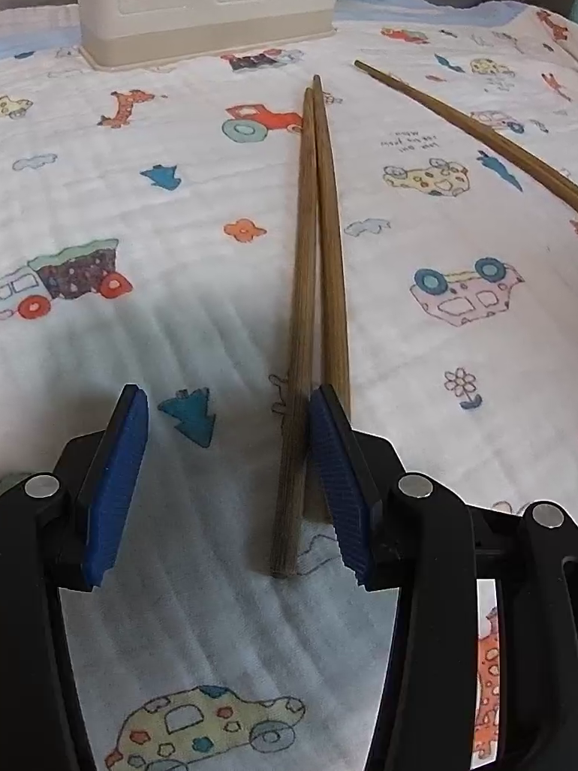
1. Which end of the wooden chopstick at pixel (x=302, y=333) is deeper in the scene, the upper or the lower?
upper
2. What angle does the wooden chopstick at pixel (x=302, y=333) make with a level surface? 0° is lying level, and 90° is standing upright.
0°
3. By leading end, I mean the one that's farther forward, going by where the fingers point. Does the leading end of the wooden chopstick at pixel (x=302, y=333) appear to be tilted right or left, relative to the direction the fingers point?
right
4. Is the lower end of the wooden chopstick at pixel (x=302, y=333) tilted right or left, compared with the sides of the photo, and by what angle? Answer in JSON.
{"direction": "left", "degrees": 3}
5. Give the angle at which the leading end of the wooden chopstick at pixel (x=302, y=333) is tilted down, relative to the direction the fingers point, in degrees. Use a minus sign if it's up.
-36
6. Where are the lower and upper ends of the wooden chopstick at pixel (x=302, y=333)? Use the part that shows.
(x=281, y=577) and (x=307, y=88)
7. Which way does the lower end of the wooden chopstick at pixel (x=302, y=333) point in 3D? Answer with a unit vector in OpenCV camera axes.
(-0.06, 0.89, -0.45)
